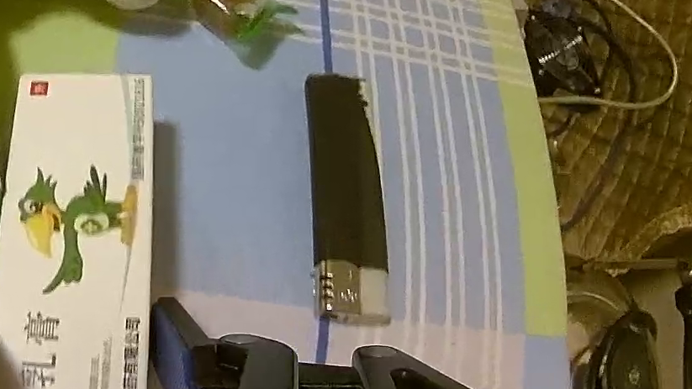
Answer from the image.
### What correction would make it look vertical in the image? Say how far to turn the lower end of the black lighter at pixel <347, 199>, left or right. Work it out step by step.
Ends: lower <355, 327>; upper <330, 72>
Result: turn it 6 degrees left

